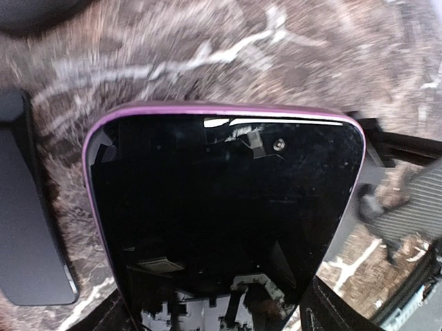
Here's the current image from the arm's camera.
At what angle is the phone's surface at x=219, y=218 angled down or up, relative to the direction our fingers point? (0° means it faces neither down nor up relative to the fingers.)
0 deg

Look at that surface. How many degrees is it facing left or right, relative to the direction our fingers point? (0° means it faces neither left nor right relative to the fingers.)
right by 9 deg

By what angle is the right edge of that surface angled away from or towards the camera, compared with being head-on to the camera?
away from the camera by 12 deg

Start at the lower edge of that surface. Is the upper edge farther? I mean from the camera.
no

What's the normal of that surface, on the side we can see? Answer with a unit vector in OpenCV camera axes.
[0.18, 0.40, -0.90]

